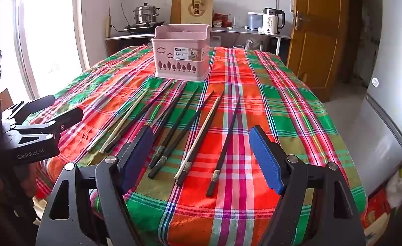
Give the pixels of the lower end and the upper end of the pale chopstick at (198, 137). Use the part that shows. (175, 179) and (220, 94)
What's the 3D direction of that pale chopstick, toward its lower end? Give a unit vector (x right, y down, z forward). (-0.34, 0.62, -0.70)
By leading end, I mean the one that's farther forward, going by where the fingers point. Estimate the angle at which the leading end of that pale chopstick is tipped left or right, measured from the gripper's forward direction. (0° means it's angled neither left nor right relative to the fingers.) right by 21°
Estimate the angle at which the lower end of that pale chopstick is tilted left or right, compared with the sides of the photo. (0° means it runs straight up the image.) left by 28°
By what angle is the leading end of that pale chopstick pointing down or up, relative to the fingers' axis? up by 14°
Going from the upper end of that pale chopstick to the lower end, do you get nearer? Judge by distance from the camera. yes
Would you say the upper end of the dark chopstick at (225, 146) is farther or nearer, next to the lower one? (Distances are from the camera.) farther
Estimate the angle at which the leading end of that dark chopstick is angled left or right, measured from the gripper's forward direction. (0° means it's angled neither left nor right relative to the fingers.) right by 20°
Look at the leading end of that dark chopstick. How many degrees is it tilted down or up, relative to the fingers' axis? up by 13°
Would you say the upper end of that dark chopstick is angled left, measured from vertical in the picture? no
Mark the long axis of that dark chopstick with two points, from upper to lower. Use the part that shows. (239, 95) and (207, 196)
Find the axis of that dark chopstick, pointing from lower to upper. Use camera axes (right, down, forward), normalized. (0.33, -0.61, 0.72)
